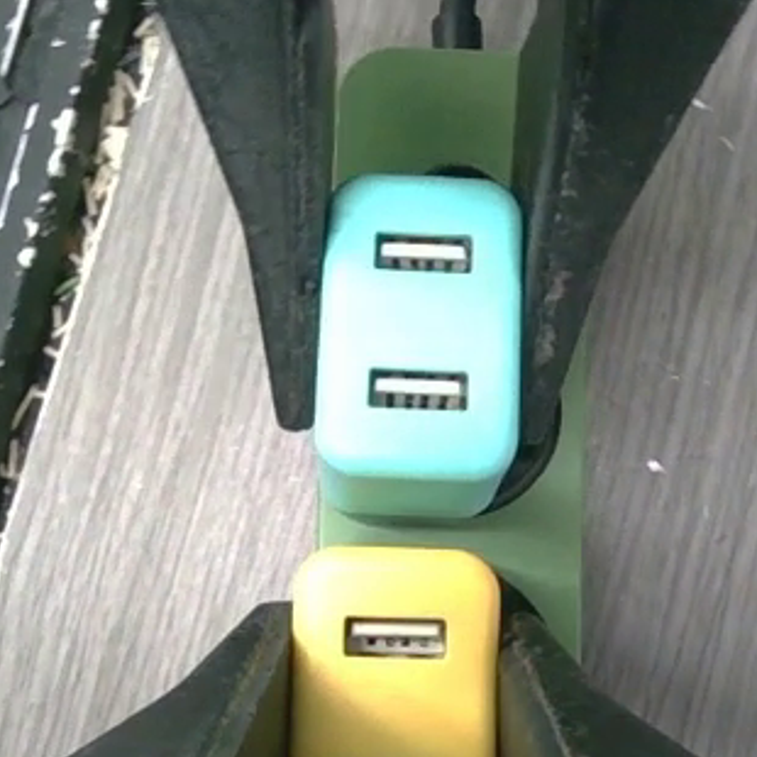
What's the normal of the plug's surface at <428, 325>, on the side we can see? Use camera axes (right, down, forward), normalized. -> [0.01, -0.25, -0.97]
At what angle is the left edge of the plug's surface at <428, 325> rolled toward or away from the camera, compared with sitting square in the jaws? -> toward by 2°
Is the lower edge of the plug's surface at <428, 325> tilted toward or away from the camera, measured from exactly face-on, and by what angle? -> toward by 17°
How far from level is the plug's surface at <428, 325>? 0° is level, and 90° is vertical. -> 7°
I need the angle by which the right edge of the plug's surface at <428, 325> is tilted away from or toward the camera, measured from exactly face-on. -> away by 3°
